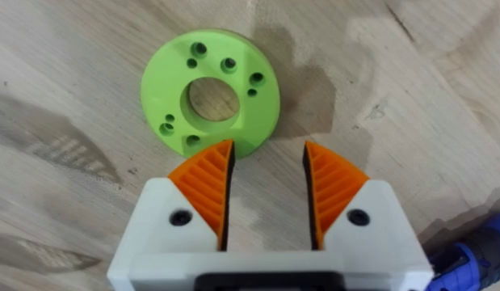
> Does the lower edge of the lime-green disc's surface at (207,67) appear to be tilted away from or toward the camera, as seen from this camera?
Away.
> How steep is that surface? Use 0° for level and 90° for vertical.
1°.
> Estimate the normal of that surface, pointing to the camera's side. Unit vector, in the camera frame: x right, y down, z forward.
[-0.05, 0.50, -0.86]
